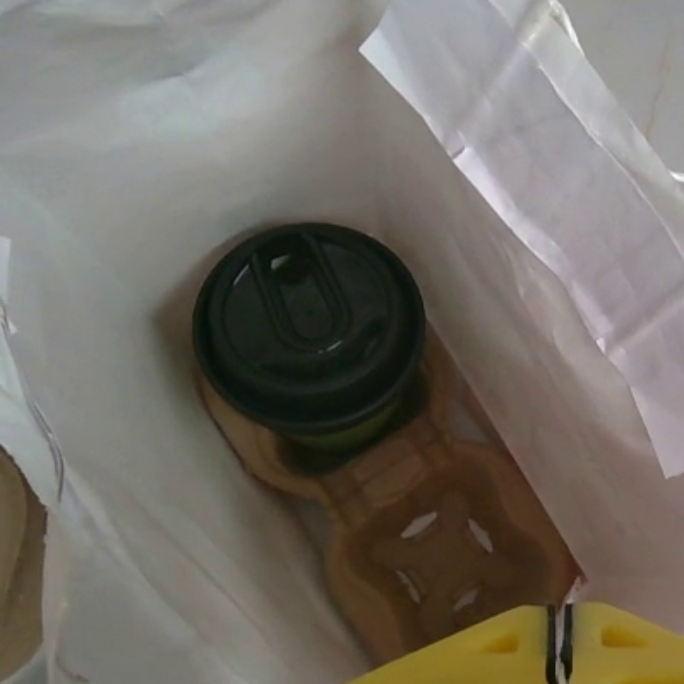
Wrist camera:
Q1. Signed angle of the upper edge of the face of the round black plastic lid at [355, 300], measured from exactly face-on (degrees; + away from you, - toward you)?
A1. 26

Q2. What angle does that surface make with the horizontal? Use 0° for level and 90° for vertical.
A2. 6 deg

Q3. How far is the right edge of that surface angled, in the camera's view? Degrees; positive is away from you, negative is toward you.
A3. -1

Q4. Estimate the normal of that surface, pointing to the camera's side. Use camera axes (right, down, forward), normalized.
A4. x=-0.03, y=-0.39, z=-0.92

